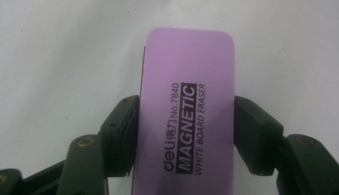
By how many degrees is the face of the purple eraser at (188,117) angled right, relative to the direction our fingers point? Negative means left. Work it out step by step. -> Normal (right, down, forward): [0.04, -0.13, -0.99]
Fingers: [-0.01, -0.32, 0.95]
Result: 2
